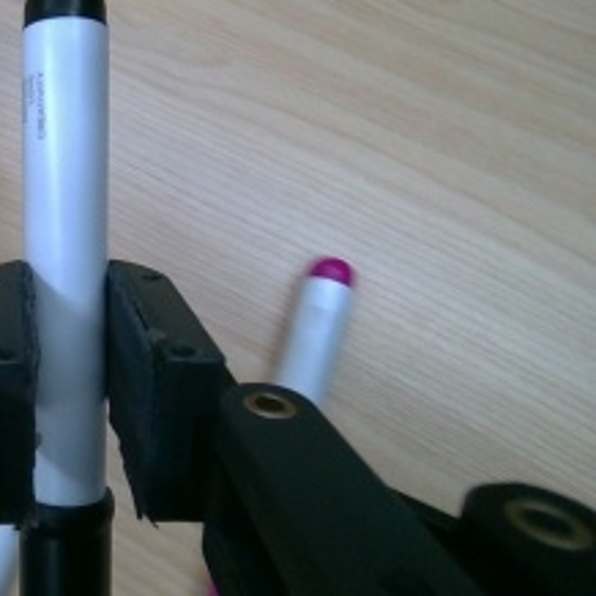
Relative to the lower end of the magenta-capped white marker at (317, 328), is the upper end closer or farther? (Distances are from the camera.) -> farther
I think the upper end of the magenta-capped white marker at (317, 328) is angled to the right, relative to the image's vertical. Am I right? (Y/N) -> Y
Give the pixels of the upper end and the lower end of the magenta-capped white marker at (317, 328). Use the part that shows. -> (336, 258) and (297, 397)
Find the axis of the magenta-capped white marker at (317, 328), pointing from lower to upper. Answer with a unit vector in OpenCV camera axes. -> x=0.25, y=-0.92, z=0.29
